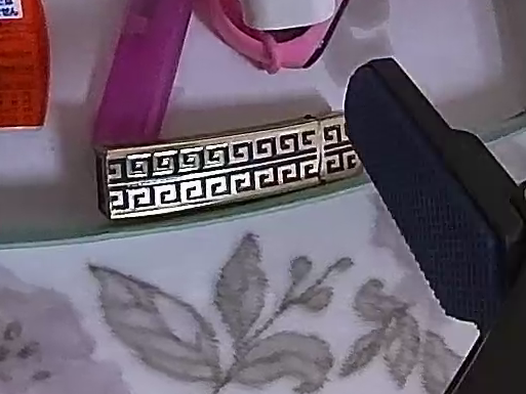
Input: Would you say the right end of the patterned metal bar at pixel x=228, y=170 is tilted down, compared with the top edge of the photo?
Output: no
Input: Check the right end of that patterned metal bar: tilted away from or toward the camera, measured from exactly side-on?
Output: away
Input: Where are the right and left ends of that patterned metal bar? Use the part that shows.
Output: x=355, y=141 and x=98, y=191
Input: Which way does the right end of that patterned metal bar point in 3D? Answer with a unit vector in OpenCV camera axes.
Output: x=0.93, y=-0.19, z=0.30
